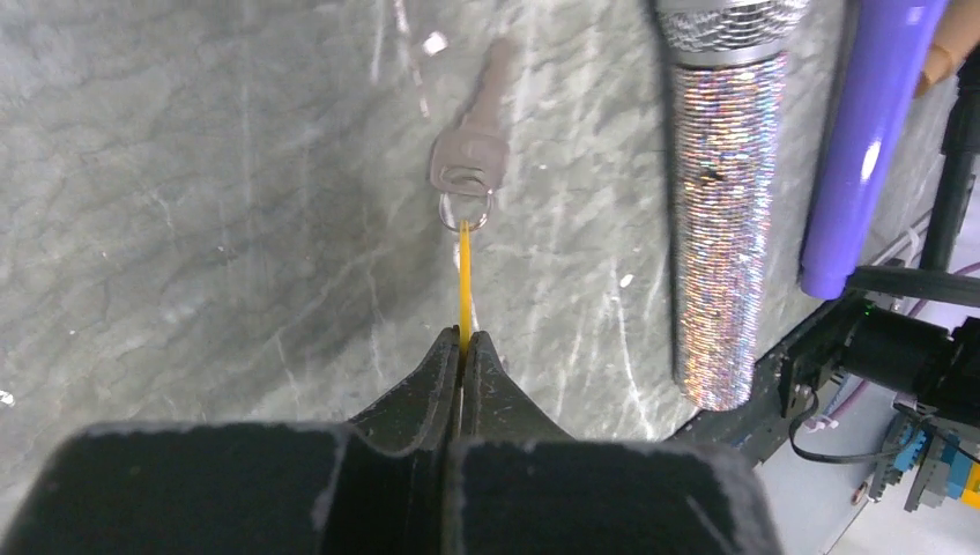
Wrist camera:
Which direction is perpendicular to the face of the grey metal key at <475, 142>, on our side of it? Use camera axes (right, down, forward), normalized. x=0.57, y=0.31, z=-0.76
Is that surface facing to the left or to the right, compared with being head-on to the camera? To the right
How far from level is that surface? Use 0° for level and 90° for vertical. 0 degrees
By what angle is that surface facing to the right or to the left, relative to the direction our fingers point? 39 degrees to the right
